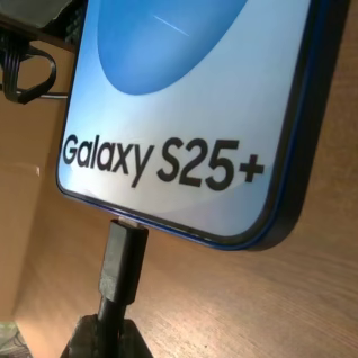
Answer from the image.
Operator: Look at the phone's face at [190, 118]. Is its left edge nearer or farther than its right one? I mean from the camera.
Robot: farther
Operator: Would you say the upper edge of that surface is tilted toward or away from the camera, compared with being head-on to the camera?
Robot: away from the camera
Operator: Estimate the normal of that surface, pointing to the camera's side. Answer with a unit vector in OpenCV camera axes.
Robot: (-0.67, -0.16, -0.73)
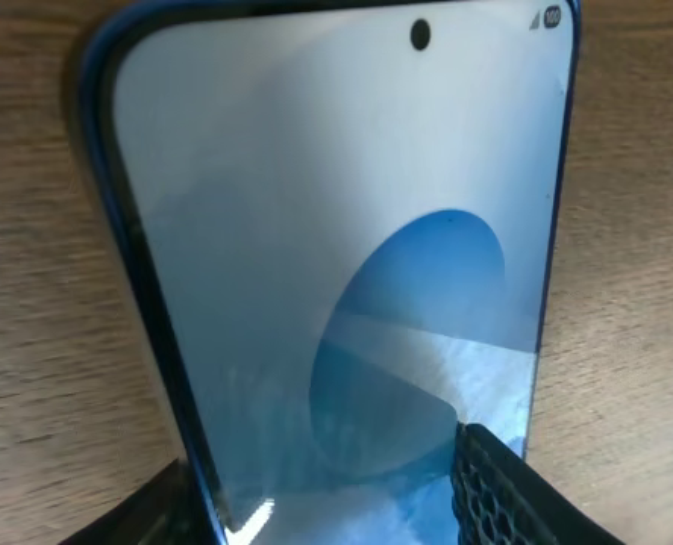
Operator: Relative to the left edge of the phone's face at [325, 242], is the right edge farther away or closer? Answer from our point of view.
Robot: farther away
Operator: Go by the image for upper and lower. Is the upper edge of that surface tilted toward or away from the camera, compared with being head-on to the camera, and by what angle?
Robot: toward the camera by 20°
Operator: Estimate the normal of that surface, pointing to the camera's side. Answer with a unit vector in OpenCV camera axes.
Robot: (0.36, 0.38, -0.85)
